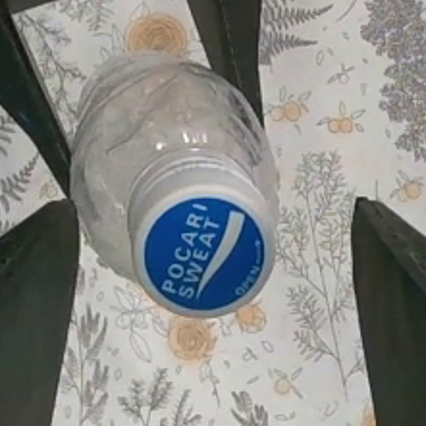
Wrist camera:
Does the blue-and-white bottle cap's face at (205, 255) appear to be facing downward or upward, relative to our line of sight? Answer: Down.
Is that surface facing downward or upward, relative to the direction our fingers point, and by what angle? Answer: Up by 35 deg.
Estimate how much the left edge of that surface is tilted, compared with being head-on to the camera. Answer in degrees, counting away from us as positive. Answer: -8
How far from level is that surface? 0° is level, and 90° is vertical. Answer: 25 deg.
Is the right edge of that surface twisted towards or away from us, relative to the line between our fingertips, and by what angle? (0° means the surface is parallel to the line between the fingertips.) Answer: Away by 9 deg.
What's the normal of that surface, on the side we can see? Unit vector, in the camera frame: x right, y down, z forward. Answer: x=0.13, y=0.38, z=-0.92
